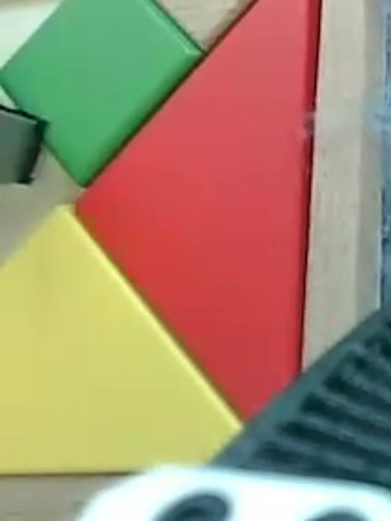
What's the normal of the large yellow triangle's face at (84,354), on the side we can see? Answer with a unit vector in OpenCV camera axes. x=-0.62, y=-0.06, z=-0.78
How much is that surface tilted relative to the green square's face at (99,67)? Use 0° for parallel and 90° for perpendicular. 1°
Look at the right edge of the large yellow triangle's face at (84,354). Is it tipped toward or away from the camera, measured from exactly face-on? toward
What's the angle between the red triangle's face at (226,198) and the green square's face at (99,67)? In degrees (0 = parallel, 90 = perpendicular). 1°
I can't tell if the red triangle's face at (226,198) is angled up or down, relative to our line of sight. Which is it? up
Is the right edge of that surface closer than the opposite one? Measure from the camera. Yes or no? yes
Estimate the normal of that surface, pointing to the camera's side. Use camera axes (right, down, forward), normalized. x=-0.61, y=-0.08, z=-0.79
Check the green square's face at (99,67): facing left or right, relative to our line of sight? left
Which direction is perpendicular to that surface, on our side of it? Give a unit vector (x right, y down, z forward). x=-0.61, y=-0.07, z=-0.79
